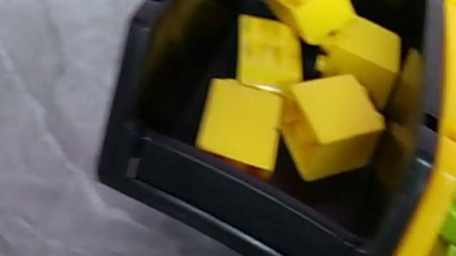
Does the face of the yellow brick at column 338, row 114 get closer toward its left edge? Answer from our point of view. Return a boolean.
true
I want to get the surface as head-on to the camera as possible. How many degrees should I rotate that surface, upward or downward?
turn it downward by 39 degrees
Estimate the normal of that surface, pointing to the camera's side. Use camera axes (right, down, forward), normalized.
x=0.13, y=-0.57, z=-0.81
